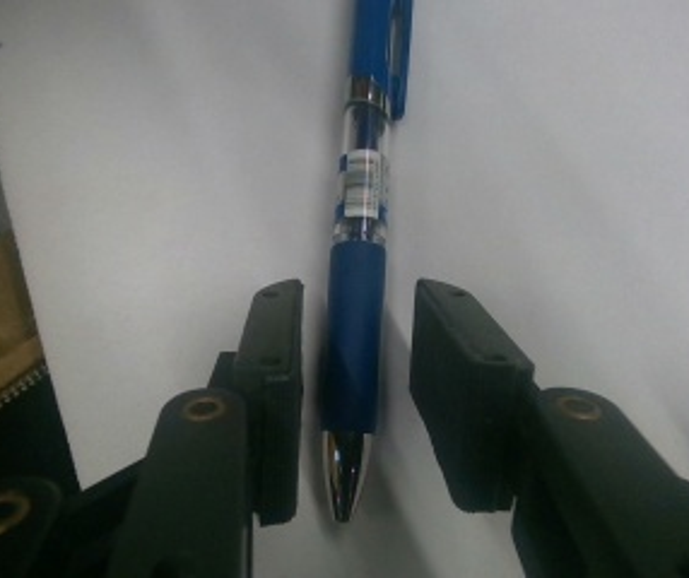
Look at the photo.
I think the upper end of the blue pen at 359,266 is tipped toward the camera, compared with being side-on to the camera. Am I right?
no
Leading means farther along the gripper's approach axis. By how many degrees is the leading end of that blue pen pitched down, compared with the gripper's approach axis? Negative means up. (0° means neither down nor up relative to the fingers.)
-56
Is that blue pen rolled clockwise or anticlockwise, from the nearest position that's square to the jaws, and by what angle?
6° clockwise
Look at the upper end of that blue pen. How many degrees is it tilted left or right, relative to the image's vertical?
4° right
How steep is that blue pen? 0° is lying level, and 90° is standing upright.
2°
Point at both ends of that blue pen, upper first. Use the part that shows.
377,0 and 342,521
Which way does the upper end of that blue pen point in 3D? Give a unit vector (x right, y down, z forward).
(0.07, -0.96, 0.28)
